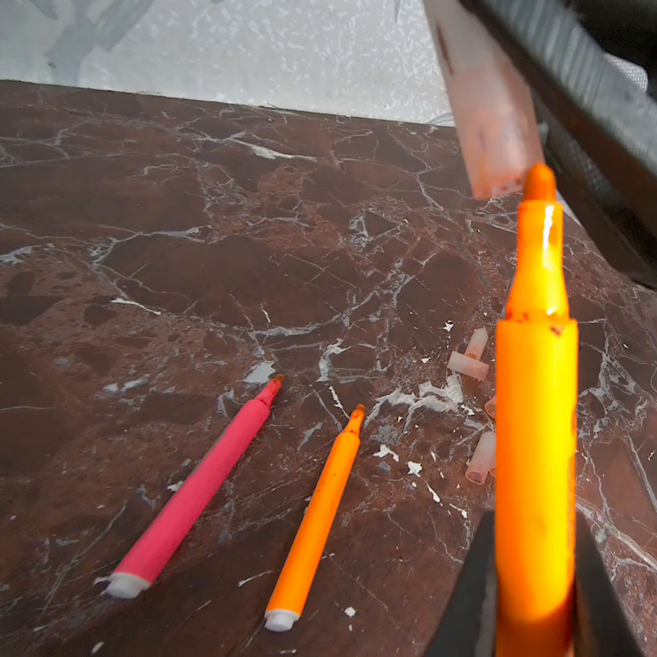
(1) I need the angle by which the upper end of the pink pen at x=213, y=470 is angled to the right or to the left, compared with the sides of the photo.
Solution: 36 degrees to the right
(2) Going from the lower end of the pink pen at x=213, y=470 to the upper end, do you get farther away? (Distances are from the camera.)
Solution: yes
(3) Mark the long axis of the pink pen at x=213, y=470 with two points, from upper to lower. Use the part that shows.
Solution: x=282, y=375 and x=119, y=598
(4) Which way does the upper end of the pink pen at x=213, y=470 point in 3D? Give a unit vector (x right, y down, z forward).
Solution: x=0.42, y=-0.64, z=0.64
